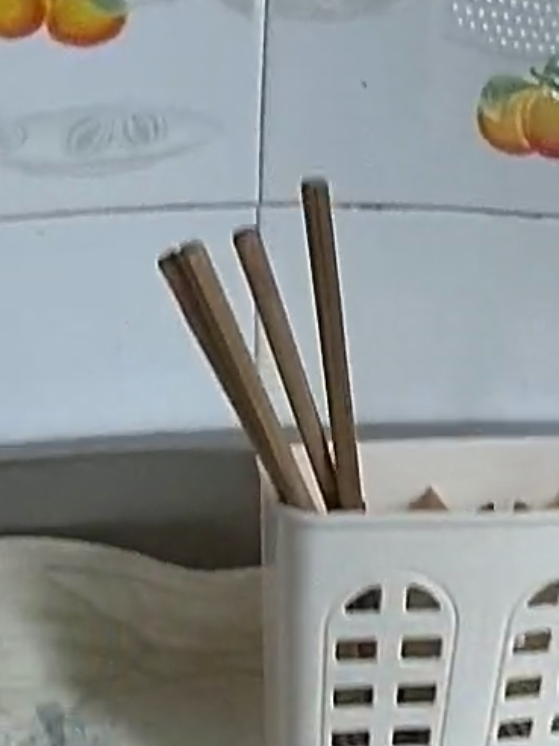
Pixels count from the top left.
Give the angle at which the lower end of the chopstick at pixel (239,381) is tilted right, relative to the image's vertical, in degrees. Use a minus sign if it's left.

25

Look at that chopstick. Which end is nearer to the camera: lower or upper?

upper

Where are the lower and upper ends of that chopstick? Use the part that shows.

(302,514) and (177,248)

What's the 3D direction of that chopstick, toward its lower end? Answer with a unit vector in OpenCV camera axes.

(0.34, 0.78, 0.53)

